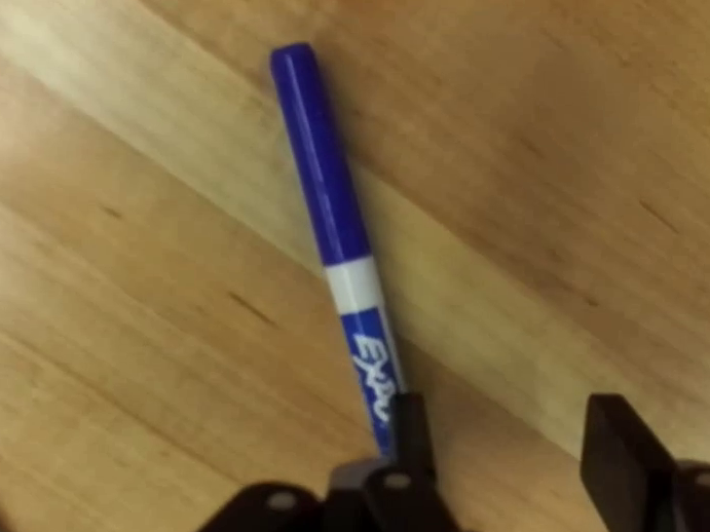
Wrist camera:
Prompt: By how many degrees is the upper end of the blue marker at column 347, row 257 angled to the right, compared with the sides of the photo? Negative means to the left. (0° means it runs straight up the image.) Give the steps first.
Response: Ends: upper column 290, row 45; lower column 399, row 452
Result: -15

